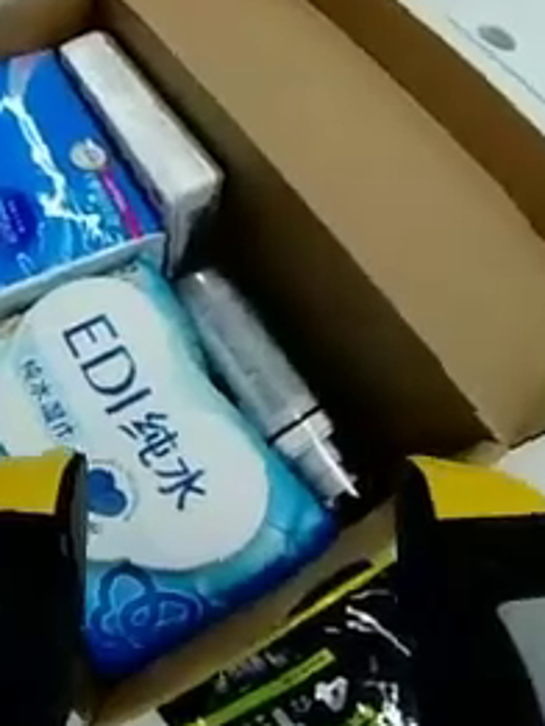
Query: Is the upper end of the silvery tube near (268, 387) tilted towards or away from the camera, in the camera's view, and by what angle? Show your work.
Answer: Ends: upper (189, 273); lower (350, 499)
Axis, lower to upper (right, down, forward): x=-0.57, y=-0.81, z=0.15
Result: away by 7 degrees
